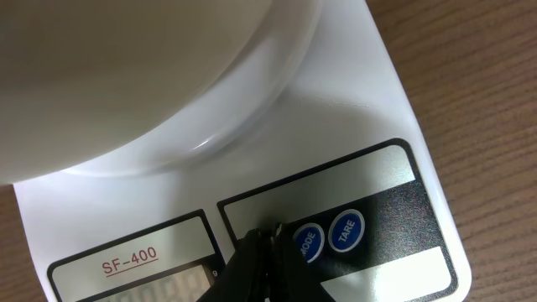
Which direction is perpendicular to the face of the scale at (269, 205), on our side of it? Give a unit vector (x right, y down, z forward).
[-0.11, 0.03, -0.99]
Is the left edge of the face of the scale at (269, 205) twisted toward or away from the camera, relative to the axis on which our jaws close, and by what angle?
Away from the camera by 6 degrees
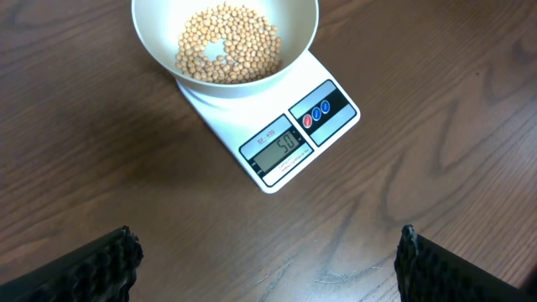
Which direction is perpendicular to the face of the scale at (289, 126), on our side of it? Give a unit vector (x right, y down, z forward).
[0.17, -0.18, -0.97]
